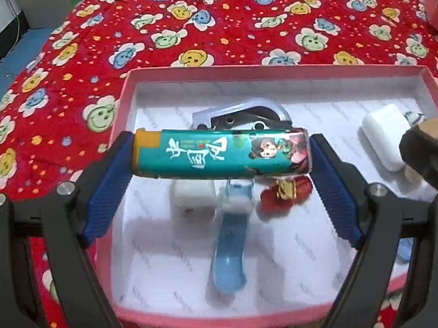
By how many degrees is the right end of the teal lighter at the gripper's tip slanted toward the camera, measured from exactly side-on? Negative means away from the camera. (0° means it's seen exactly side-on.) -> -1
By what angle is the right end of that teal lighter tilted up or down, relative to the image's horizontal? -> Up by 1°
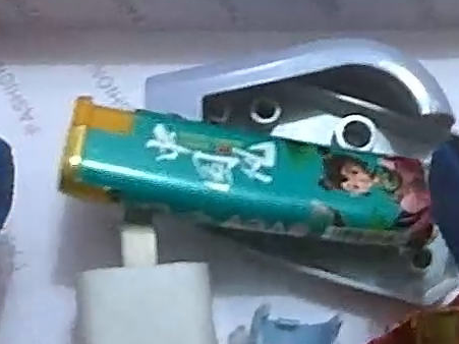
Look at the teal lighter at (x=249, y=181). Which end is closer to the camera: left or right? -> The left end
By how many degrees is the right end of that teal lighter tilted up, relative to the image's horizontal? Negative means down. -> -12
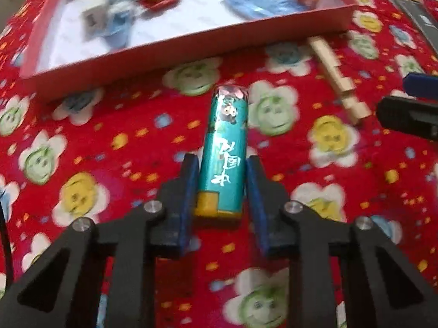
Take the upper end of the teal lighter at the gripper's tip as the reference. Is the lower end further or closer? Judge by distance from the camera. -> Closer
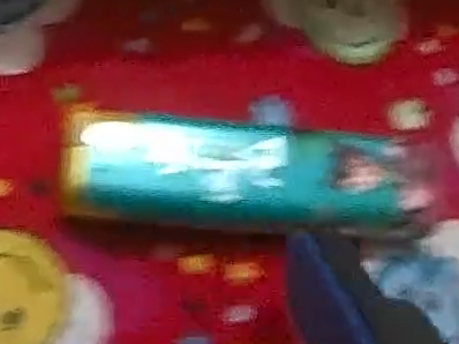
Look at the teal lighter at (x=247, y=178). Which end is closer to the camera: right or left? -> The left end
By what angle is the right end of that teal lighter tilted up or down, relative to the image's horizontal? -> Down by 4°
